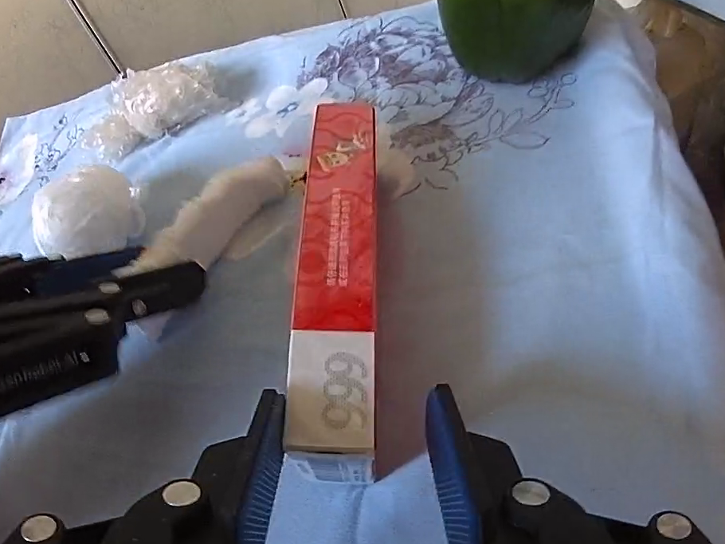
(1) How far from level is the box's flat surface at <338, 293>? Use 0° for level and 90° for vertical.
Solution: 16°
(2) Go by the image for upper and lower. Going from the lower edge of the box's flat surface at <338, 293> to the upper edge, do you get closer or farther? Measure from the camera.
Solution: farther
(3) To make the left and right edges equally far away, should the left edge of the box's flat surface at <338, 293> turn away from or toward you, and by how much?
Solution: turn it 3° toward me
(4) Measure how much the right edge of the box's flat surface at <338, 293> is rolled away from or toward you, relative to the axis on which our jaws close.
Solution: 1° toward me
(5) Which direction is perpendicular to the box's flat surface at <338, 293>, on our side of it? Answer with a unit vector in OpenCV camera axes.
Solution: [0.00, -0.54, -0.84]
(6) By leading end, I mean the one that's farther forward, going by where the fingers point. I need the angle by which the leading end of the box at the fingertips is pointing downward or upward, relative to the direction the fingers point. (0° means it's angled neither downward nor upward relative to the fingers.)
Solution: 43° upward
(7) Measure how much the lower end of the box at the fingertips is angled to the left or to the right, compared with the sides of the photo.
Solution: 3° to the left
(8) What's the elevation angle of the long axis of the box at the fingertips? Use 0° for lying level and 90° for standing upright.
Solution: 2°
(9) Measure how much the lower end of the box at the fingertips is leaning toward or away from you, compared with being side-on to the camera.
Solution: 36° toward me
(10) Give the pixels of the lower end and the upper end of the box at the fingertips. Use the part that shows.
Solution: <324, 481> and <346, 102>
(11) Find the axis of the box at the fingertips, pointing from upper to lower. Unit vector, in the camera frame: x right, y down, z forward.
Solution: [-0.02, 0.84, -0.54]
